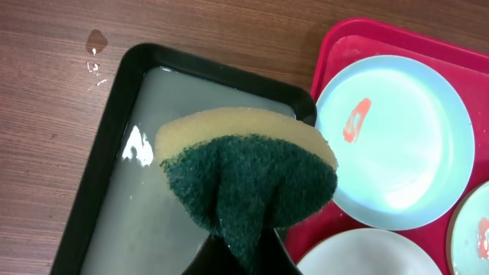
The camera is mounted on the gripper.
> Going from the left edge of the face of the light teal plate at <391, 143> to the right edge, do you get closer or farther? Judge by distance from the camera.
Farther
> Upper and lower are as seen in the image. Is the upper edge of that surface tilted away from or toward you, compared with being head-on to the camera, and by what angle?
Away by 3°
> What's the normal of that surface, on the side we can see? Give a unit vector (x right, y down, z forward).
[0.08, -0.06, -1.00]
